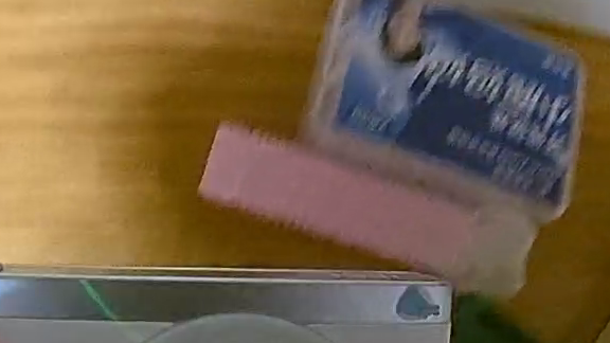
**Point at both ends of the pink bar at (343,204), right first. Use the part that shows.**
(476,252) and (208,159)

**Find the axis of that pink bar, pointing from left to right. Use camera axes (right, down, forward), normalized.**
x=0.94, y=0.31, z=0.12

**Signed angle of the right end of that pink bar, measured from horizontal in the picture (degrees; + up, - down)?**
-19

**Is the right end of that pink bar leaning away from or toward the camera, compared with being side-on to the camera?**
away

